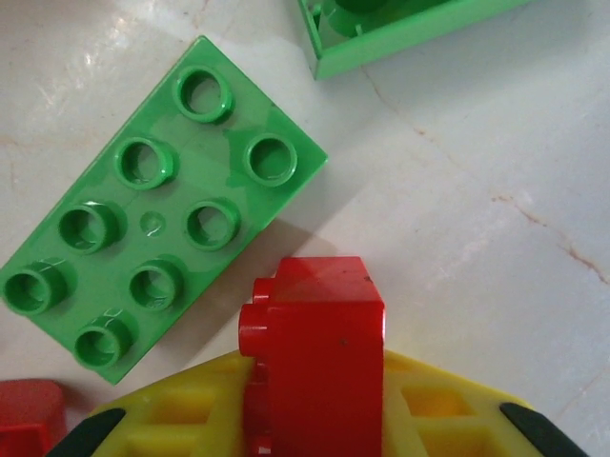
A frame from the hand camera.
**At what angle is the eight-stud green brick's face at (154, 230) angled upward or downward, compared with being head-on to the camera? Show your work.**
Normal (right, down, forward): (0.03, 0.17, -0.98)
Result: downward by 11°

